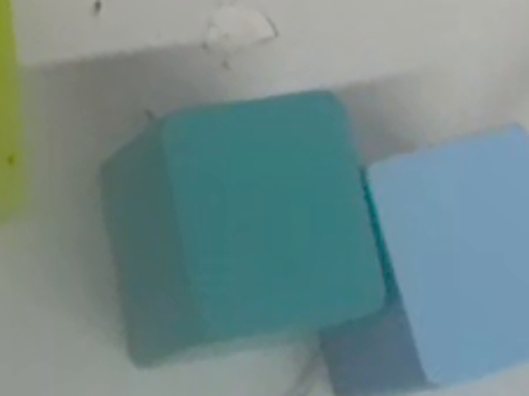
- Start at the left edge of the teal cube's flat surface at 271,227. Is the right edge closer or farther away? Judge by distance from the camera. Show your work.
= Normal (right, down, forward): [0.36, -0.20, -0.91]
Result: Farther away
